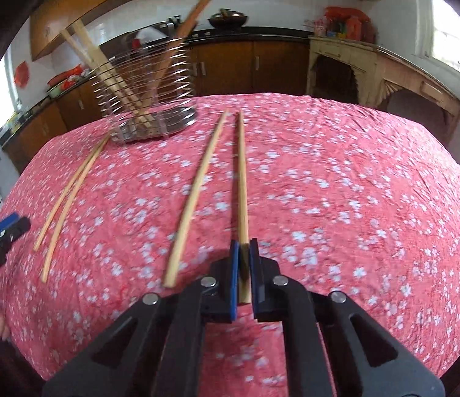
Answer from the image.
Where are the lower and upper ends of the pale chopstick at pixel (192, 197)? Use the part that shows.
(168, 287) and (225, 110)
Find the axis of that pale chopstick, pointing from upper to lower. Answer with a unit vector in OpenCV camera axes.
x=-0.13, y=0.75, z=-0.64
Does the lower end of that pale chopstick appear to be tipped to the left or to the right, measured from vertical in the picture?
Left.
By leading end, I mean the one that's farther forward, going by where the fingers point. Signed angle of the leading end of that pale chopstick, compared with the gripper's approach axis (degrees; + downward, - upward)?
-35
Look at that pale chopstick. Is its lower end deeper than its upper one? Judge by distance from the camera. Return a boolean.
False
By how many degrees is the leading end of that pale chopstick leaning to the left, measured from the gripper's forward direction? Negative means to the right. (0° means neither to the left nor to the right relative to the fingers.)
-6
